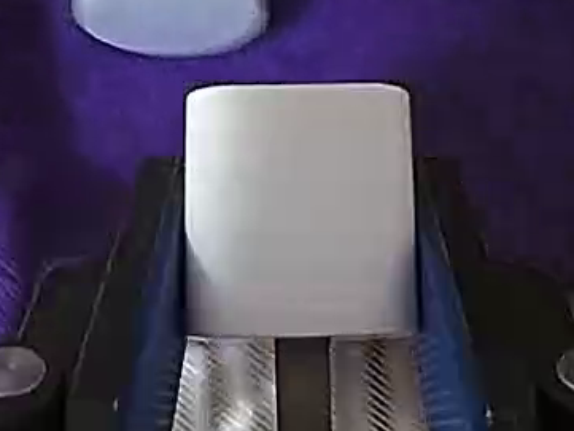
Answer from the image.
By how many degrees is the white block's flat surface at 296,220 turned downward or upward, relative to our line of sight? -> 3° up
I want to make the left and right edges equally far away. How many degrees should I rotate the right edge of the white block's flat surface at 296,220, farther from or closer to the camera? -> Turn it 3° closer to the camera
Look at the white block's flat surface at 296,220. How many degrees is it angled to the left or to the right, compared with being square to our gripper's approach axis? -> 3° right
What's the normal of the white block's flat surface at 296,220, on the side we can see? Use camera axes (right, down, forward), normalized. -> [0.05, -0.05, -1.00]
